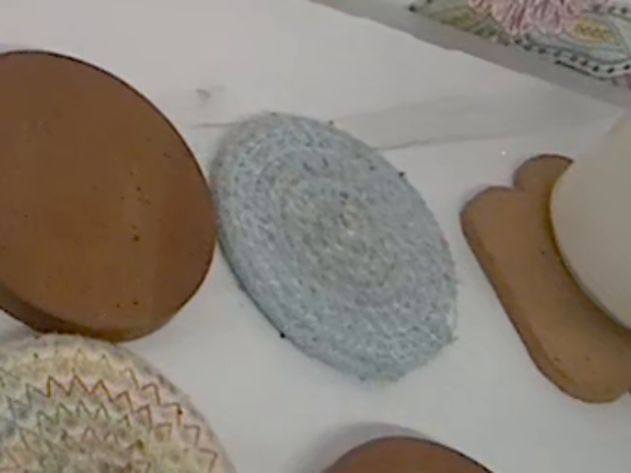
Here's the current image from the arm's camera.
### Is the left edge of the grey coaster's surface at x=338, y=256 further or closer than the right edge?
closer

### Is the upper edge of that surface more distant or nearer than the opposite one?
more distant

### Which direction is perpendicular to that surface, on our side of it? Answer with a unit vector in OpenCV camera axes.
x=0.53, y=-0.54, z=-0.65

